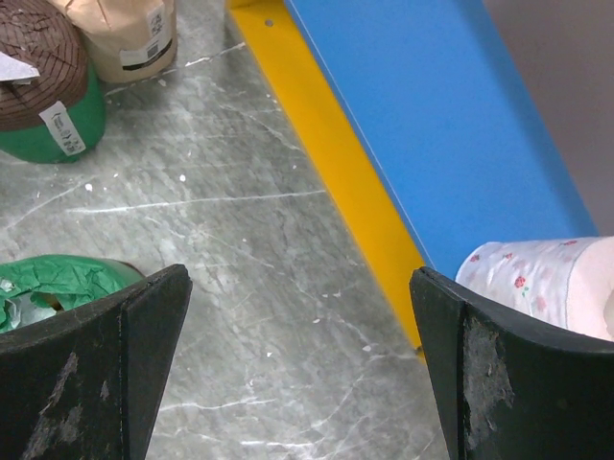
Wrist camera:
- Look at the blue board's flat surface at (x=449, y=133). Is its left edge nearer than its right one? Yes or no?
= Yes.
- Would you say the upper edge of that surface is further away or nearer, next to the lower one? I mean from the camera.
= Further away.
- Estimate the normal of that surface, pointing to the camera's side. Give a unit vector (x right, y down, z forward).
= x=0.25, y=-0.07, z=-0.96
